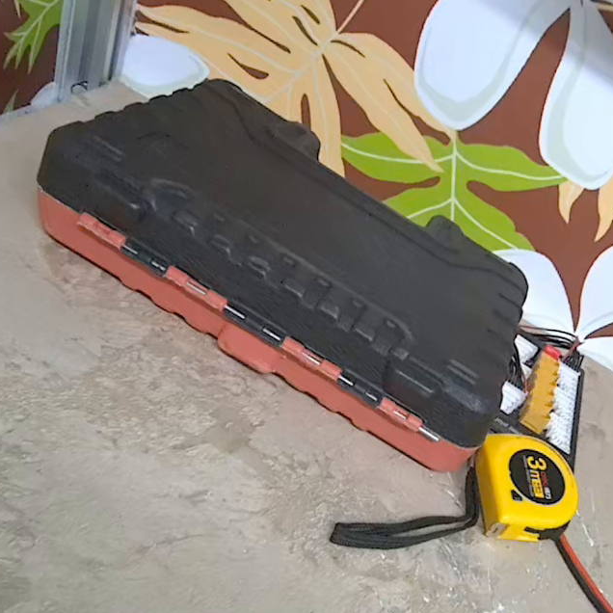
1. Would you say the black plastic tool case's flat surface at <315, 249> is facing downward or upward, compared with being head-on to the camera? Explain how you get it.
Normal (right, down, forward): [0.36, -0.77, -0.53]
Result: upward
